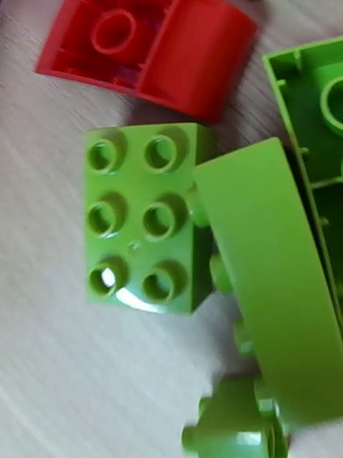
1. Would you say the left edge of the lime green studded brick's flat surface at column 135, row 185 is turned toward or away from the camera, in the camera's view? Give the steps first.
Normal (right, down, forward): [-0.37, 0.11, -0.92]
Result: away
